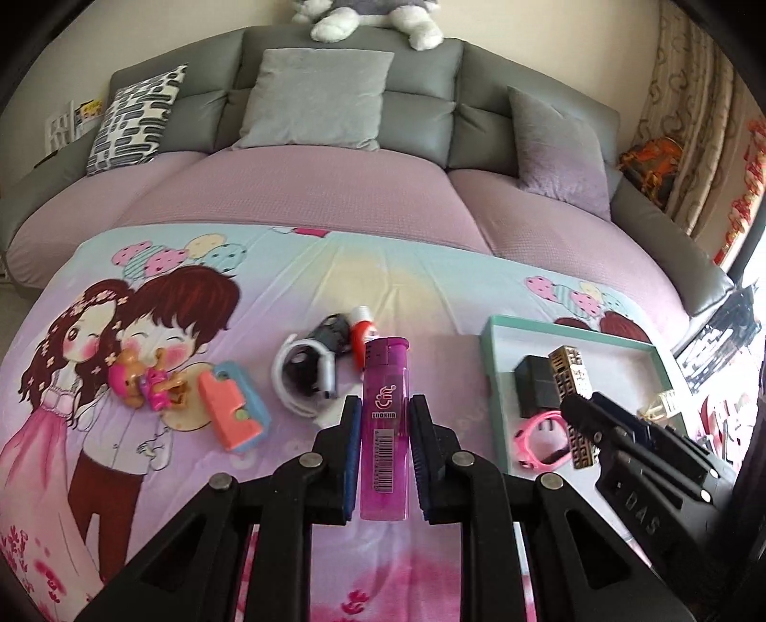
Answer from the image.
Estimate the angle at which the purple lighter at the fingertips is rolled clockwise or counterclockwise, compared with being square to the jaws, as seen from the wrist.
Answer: 1 deg clockwise
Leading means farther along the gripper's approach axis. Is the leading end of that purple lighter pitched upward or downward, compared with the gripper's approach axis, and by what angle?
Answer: 50 deg upward
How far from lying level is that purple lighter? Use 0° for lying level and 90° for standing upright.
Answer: 17 deg
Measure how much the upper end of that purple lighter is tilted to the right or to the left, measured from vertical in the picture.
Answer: 1 deg to the right
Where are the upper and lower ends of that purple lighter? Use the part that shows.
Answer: (386, 337) and (382, 520)
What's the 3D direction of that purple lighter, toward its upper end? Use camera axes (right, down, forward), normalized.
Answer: x=0.02, y=-0.88, z=0.47
